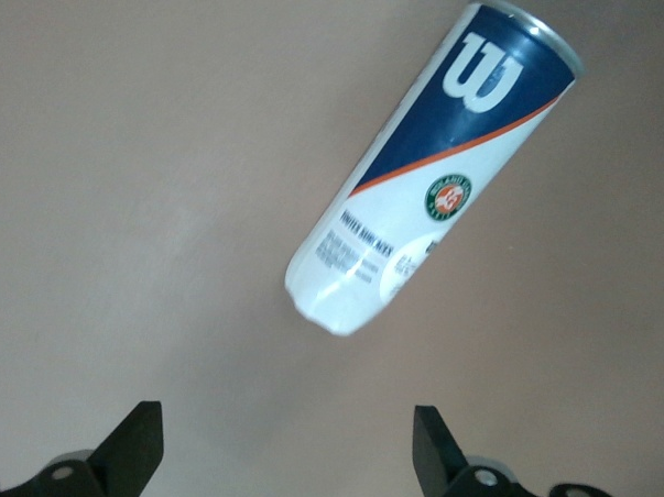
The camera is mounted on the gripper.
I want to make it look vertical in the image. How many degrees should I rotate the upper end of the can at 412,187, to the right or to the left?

Turn it 37 degrees left.

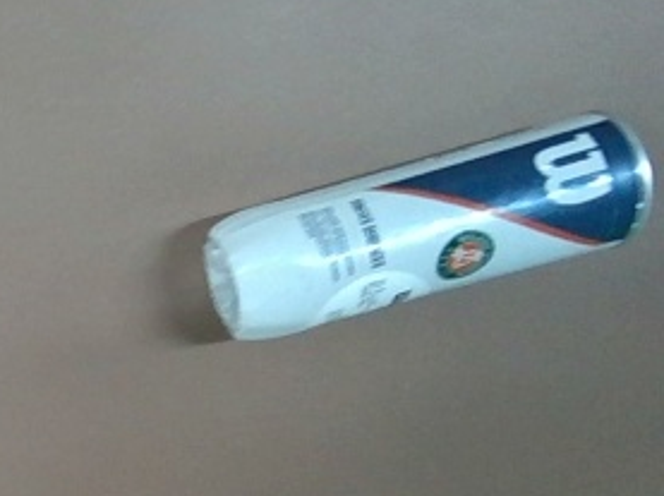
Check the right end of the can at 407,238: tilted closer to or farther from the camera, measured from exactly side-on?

Farther.

